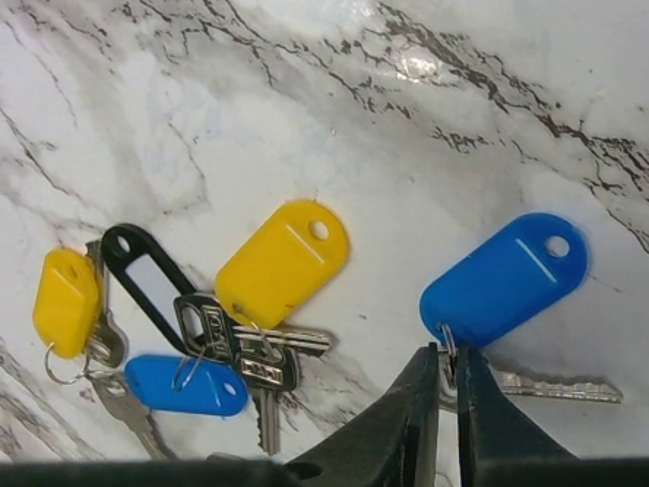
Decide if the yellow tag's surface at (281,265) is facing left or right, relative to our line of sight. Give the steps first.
Normal (right, down, forward): x=-0.41, y=0.38, z=-0.83
Result: left

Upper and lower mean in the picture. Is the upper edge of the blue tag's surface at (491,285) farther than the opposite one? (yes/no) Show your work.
Normal (right, down, forward): x=-0.52, y=0.36, z=-0.78
Result: no

